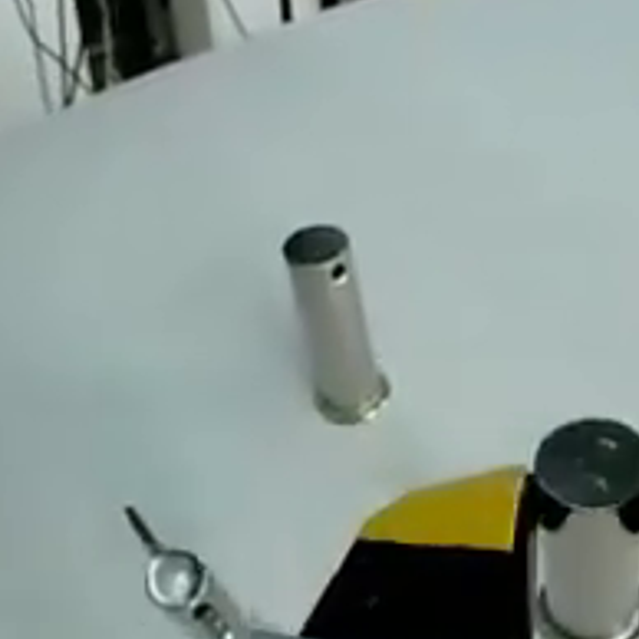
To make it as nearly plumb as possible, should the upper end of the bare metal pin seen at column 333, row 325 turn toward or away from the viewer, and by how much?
turn it 2° toward the viewer
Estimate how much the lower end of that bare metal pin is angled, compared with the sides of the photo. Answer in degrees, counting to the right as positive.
13
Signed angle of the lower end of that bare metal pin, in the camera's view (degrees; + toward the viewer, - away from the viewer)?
-41
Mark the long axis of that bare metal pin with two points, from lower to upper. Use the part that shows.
column 358, row 423 and column 312, row 225
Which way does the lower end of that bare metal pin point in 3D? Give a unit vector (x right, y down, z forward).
x=0.17, y=0.76, z=0.63
